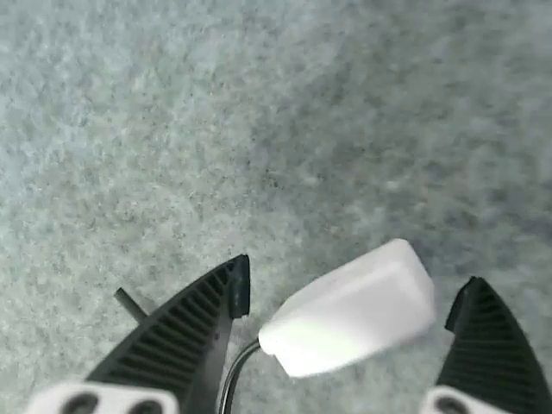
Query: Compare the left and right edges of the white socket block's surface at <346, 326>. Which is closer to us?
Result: right
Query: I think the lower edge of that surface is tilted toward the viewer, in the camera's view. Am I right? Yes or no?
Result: no
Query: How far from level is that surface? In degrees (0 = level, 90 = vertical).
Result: 5 degrees
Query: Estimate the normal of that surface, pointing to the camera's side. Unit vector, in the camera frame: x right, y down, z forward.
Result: [-0.34, 0.14, -0.93]
